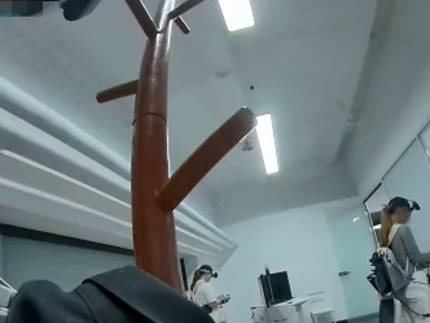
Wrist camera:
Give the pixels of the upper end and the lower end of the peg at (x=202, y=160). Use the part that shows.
(x=252, y=113) and (x=158, y=209)

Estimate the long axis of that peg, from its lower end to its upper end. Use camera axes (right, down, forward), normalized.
(0.71, -0.70, 0.10)

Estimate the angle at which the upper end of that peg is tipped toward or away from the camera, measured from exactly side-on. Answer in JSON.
{"direction": "away", "degrees": 4}

